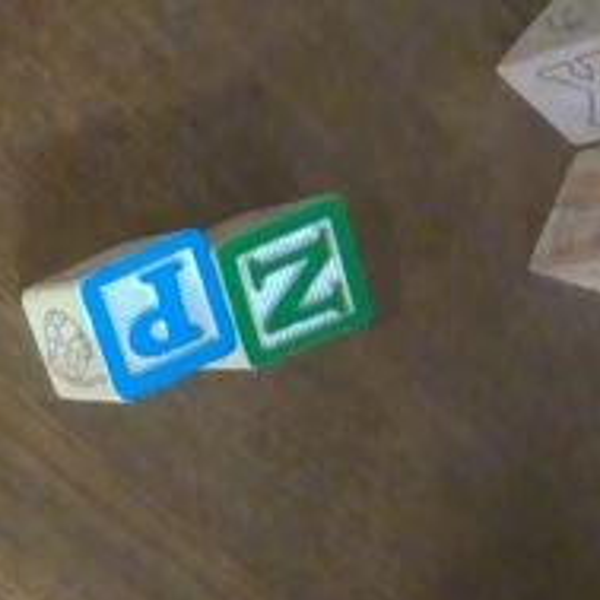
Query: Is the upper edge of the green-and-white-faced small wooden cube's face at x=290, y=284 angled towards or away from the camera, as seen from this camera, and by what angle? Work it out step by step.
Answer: Normal (right, down, forward): [0.57, -0.01, -0.82]
Result: Away by 2°
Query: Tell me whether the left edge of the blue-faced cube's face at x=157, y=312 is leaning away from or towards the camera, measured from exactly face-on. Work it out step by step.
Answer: Normal (right, down, forward): [0.55, -0.01, -0.84]
Result: Towards
